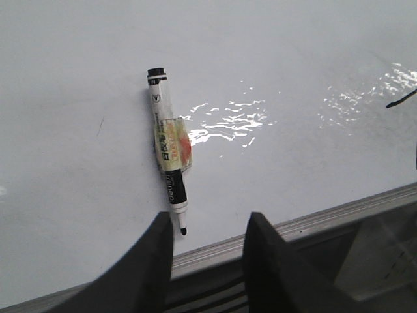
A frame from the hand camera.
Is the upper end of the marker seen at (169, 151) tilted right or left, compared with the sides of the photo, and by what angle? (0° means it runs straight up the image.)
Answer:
left by 10 deg
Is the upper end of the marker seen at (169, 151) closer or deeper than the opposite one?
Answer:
closer
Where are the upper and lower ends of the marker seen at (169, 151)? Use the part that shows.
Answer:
(155, 68) and (184, 235)
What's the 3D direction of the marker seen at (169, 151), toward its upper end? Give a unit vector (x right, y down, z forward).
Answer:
[-0.15, -0.96, -0.22]
